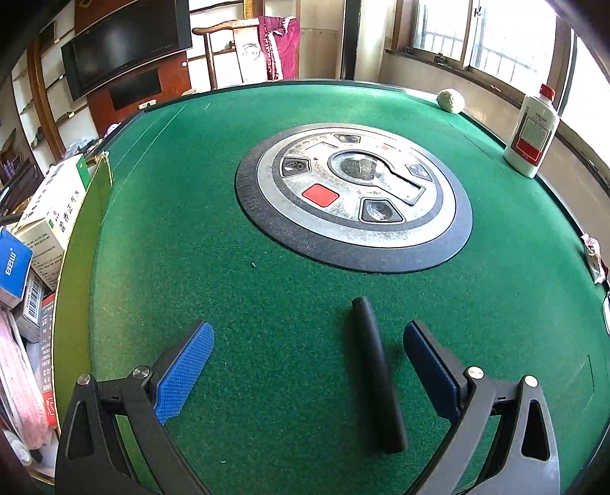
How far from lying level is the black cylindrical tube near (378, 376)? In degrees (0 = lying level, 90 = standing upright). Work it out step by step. Ends: lower (393, 454); upper (358, 297)
Axis, upper to lower (right, down, forward): [0.14, 0.78, -0.61]
Up: [0.01, -0.61, -0.79]
Result: 0°
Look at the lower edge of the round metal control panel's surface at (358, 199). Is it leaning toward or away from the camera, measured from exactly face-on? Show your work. Normal (right, down, forward): [0.00, -0.62, -0.79]
Result: Toward
